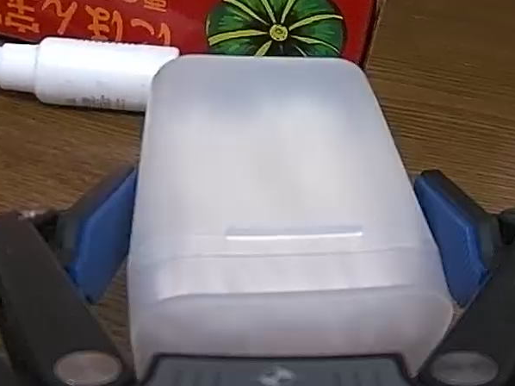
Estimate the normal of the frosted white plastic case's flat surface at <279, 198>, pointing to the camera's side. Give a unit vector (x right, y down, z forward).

[0.03, -0.79, -0.61]

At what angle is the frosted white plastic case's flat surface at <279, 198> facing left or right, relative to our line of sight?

right by 4°

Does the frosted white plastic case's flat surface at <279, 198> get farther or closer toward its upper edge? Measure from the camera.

farther

